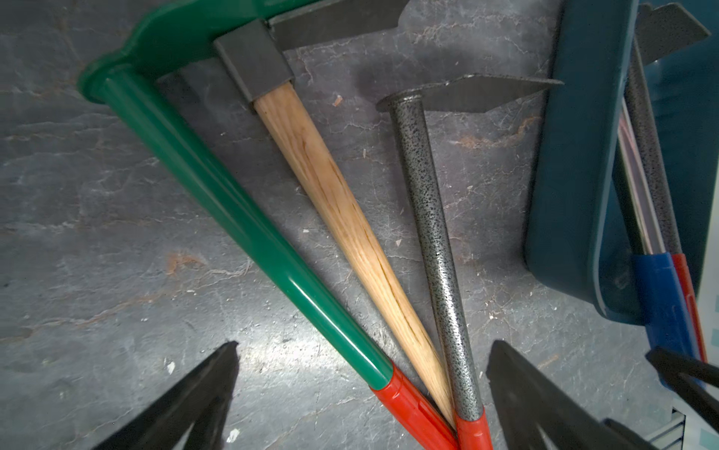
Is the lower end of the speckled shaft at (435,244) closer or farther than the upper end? farther
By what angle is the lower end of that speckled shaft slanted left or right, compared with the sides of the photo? 12 degrees right
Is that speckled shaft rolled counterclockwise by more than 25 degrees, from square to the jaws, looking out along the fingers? no
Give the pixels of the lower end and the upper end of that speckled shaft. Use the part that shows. (471,420) and (404,96)
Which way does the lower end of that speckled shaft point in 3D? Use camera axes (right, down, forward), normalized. [0.25, 0.95, 0.18]
